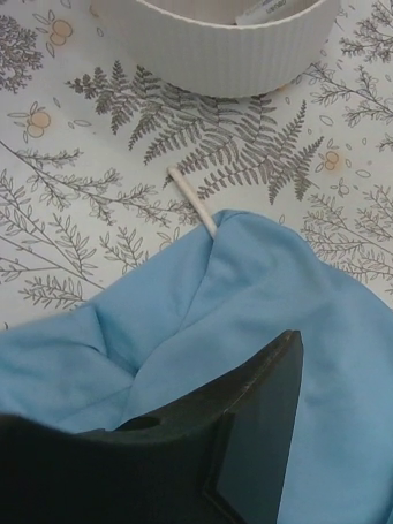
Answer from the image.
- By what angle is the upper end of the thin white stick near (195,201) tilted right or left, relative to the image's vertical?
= Left by 34°
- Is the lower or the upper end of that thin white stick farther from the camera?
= The upper end
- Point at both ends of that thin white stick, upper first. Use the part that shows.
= (171,166) and (217,235)
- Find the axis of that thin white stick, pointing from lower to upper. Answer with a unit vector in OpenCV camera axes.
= (-0.52, -0.82, 0.25)
